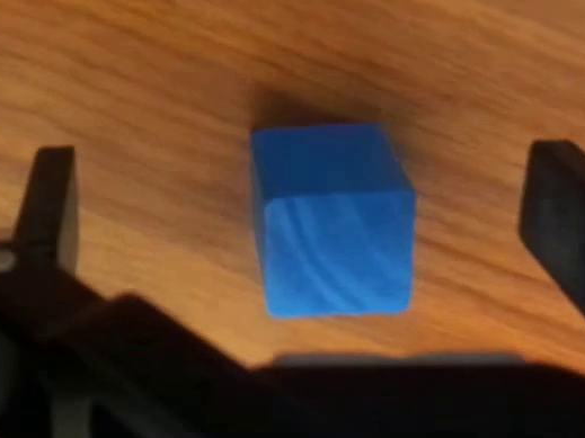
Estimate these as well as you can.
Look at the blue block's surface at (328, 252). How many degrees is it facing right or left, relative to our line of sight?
9° right

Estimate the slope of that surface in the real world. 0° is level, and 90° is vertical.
1°

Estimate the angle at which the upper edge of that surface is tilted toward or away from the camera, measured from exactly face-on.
34° toward the camera

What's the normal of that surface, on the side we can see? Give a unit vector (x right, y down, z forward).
x=0.10, y=0.52, z=-0.85

